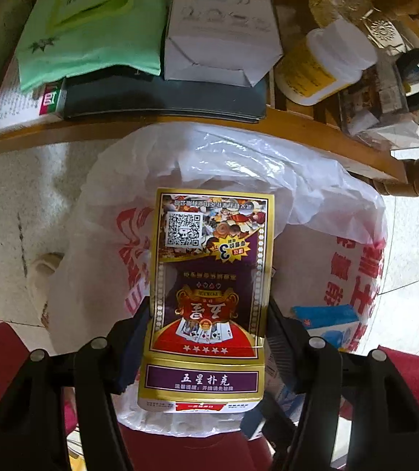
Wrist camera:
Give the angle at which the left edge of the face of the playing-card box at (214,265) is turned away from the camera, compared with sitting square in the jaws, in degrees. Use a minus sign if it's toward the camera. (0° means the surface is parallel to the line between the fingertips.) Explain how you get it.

Normal (right, down, forward): x=0.00, y=-0.08, z=-1.00
Line between the fingertips: x=1.00, y=0.01, z=0.02
Result: 1

